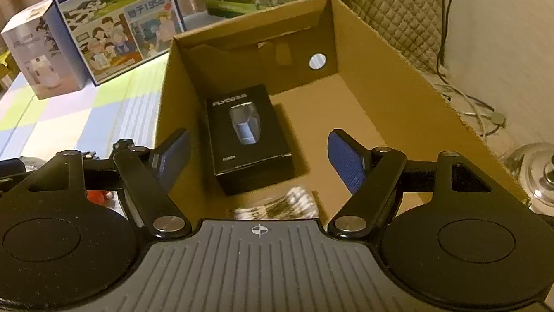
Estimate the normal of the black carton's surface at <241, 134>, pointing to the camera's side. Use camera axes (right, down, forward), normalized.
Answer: (-0.14, -0.61, -0.78)
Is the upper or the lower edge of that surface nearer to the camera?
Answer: lower
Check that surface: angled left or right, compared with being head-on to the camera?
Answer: left
